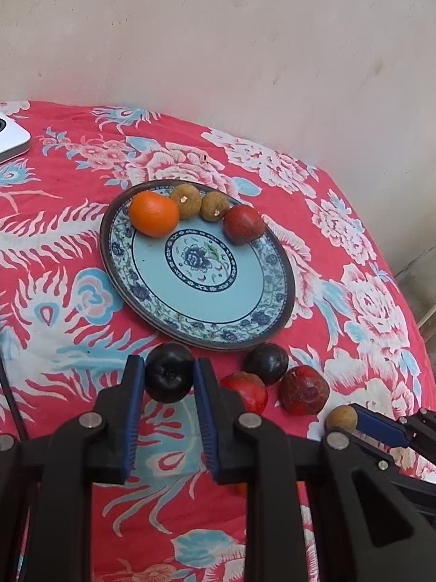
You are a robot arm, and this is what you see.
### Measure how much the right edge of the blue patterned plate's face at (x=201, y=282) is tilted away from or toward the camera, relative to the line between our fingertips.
away from the camera by 17 deg

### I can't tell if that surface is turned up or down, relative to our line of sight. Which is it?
up

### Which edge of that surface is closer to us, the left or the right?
the left edge

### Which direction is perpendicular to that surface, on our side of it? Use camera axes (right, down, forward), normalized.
[0.44, -0.52, -0.73]

